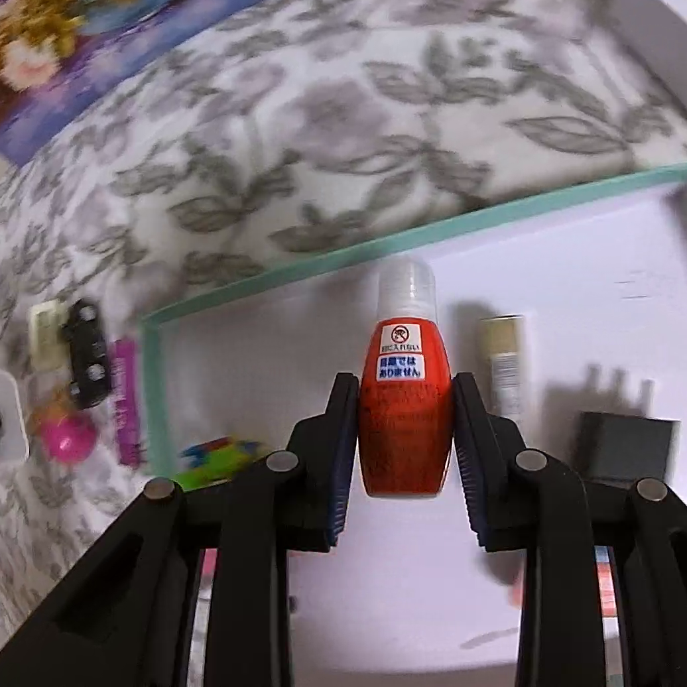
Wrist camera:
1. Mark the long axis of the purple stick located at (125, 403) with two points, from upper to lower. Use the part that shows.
(124, 338) and (131, 468)
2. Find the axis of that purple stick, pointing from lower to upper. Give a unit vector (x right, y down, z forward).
(-0.08, -0.99, 0.12)
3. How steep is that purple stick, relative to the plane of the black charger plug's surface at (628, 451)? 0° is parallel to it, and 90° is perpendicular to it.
5 deg.
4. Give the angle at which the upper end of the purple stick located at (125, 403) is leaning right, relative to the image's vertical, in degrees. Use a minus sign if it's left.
-3
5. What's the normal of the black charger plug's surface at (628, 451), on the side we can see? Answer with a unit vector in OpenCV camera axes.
(-0.31, -0.18, -0.93)
